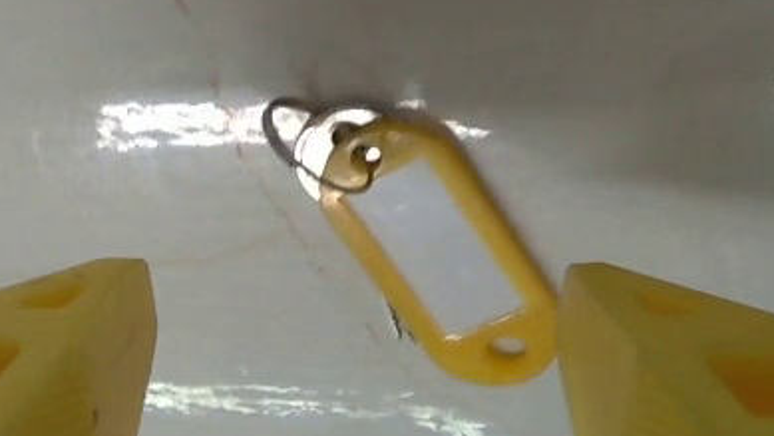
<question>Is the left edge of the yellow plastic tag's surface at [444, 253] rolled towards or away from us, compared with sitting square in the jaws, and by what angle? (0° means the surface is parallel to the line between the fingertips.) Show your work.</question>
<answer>Normal (right, down, forward): (-0.15, 0.56, -0.81)
Line between the fingertips: (1.00, 0.00, 0.04)
Result: away from us by 11°</answer>
